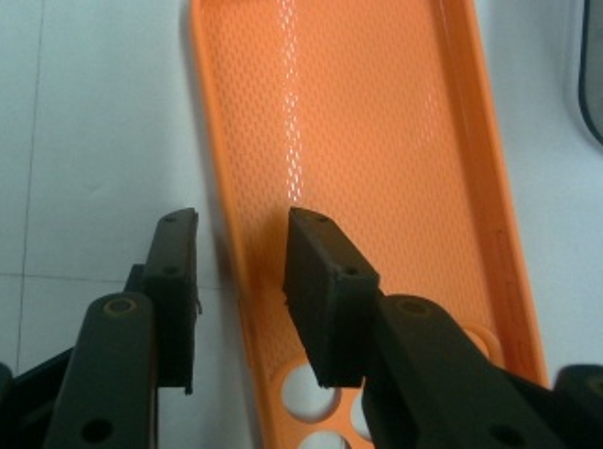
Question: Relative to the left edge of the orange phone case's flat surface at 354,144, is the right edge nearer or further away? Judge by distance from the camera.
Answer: Further away.

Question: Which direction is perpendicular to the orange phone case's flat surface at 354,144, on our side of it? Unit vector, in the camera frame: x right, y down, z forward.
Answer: x=0.27, y=0.00, z=-0.96

